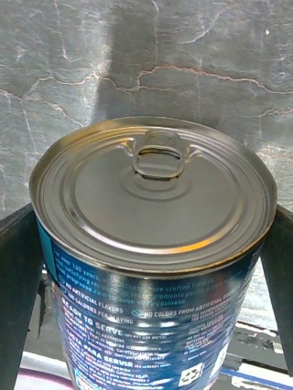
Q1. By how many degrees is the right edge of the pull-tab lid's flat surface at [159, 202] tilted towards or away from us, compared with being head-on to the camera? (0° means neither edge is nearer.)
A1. away by 5 degrees

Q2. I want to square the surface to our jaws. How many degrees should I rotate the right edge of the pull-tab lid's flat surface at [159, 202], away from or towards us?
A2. turn it towards us by 3 degrees

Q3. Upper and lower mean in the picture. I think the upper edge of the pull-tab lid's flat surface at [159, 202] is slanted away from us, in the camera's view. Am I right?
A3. yep

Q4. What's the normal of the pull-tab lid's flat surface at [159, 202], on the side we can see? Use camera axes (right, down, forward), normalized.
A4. (0.04, -0.71, -0.70)

